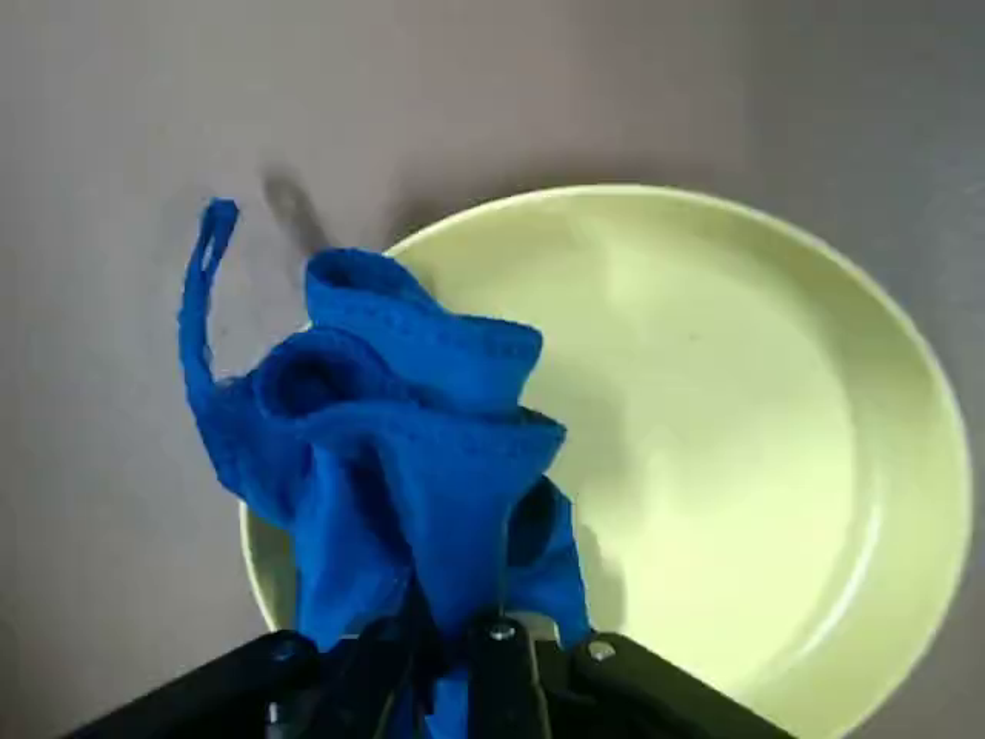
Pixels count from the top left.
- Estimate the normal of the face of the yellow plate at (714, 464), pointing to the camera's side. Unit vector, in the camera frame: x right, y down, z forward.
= [-0.05, 0.28, -0.96]
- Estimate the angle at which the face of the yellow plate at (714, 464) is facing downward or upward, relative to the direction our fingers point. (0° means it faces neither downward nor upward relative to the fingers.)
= down by 10 degrees
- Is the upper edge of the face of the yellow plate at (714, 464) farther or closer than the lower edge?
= closer
